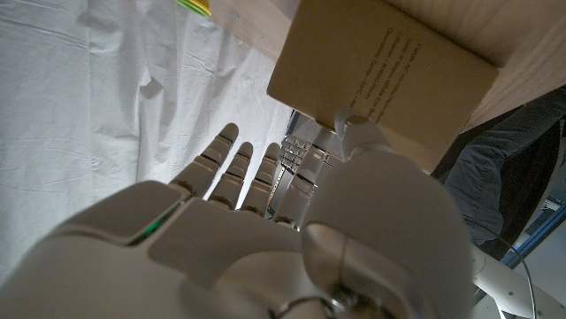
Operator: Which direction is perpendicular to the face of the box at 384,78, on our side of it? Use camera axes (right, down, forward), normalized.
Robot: (-0.05, 0.26, -0.97)
